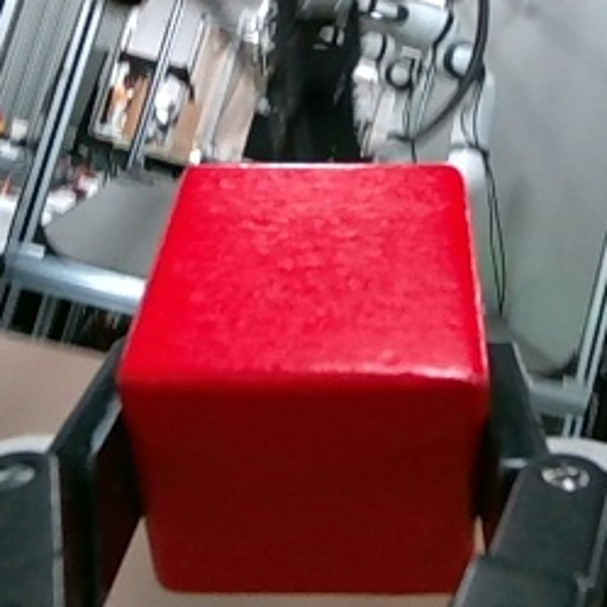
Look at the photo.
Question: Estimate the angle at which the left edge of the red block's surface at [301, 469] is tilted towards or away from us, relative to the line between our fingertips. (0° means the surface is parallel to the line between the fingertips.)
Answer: Away by 1°.

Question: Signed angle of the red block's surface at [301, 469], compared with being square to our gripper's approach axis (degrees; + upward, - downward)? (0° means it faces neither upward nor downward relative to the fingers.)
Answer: -20

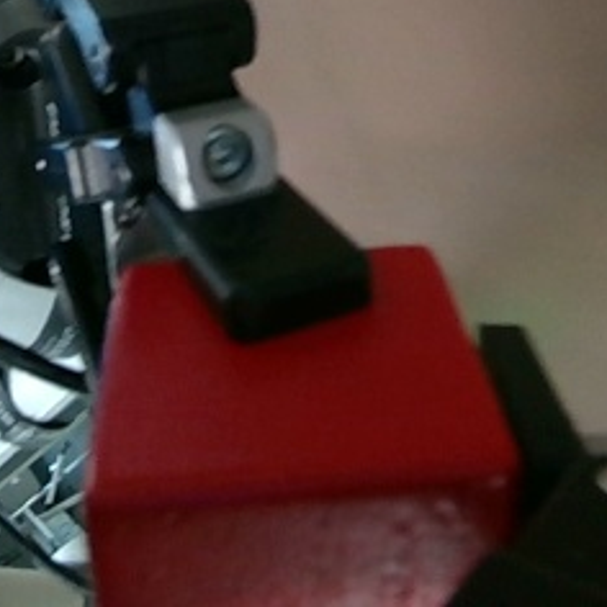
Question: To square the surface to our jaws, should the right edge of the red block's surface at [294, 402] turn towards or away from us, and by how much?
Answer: Turn it away from us by 4°.

